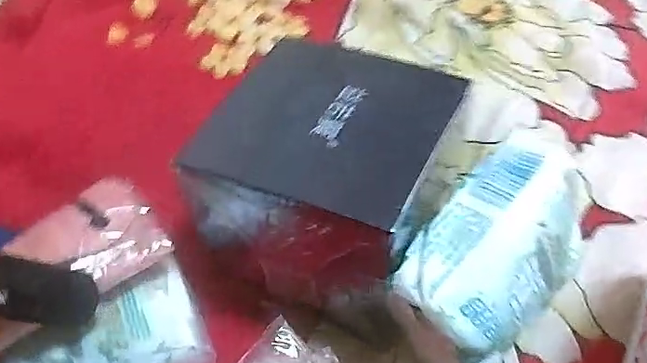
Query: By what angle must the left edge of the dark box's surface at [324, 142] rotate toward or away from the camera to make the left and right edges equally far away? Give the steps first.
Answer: Normal (right, down, forward): (-0.06, -0.66, -0.75)
Result: turn it 5 degrees toward the camera
